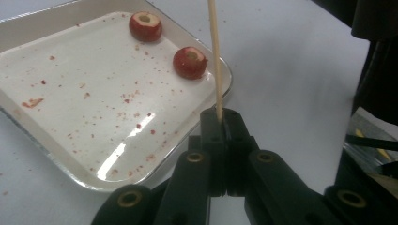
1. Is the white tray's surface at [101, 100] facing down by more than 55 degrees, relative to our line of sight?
Nope
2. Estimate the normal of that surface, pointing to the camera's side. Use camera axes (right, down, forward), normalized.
(0.30, -0.50, -0.81)
